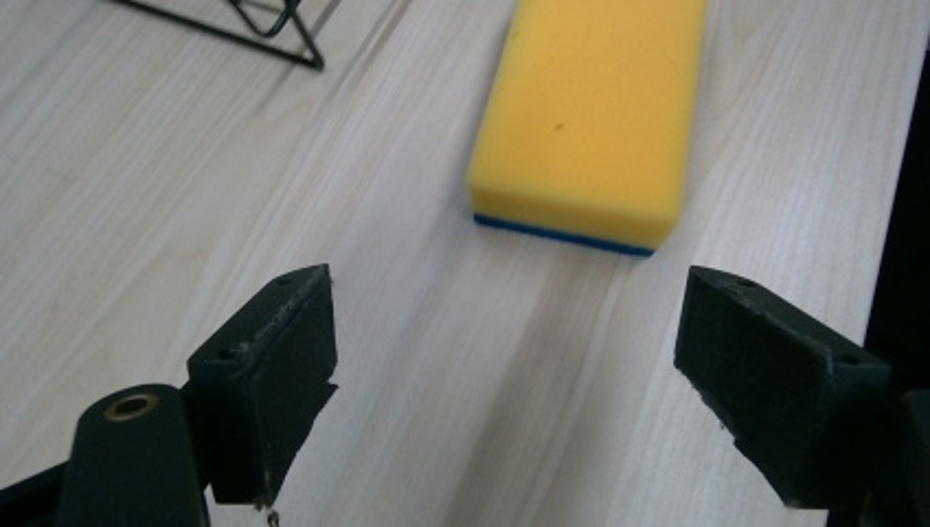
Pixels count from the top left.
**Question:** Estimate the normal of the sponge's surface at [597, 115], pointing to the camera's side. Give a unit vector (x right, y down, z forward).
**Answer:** (-0.08, -0.32, -0.94)

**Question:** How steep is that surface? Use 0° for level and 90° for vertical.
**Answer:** 1°

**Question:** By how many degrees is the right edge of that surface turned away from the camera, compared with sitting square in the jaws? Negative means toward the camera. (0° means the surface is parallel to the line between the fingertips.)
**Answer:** -5

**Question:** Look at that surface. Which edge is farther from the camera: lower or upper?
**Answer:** upper

